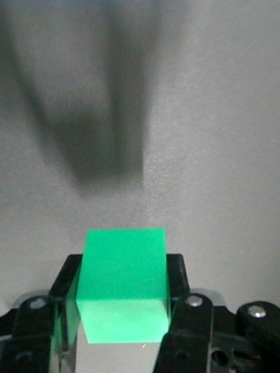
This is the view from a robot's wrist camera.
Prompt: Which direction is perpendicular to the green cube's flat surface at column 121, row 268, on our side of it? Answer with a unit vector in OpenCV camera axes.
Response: [-0.02, -0.73, -0.68]

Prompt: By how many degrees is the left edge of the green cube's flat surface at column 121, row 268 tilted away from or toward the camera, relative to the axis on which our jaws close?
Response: Toward the camera by 1 degree.

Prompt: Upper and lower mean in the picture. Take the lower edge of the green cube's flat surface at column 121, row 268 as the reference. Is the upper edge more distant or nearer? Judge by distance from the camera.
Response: More distant.

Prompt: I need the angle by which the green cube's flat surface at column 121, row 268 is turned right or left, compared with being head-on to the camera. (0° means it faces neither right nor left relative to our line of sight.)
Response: Left by 4 degrees.

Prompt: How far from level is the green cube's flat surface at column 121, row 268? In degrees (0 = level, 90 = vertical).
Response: 89 degrees.

